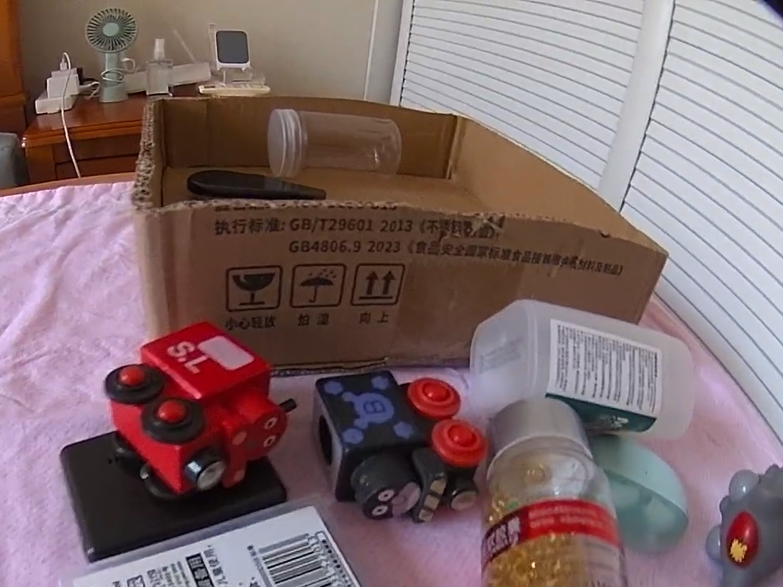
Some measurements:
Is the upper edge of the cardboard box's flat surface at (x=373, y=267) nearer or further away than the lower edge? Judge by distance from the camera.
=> Nearer.
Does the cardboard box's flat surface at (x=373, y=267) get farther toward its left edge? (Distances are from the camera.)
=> Nope.
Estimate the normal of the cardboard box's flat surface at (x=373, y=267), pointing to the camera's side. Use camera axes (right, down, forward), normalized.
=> x=0.34, y=0.53, z=-0.77
